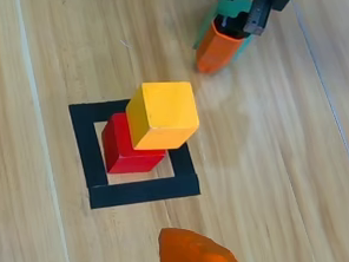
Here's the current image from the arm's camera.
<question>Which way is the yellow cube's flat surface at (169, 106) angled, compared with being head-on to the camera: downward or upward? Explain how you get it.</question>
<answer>Normal (right, down, forward): [0.36, -0.43, -0.82]
Result: up</answer>
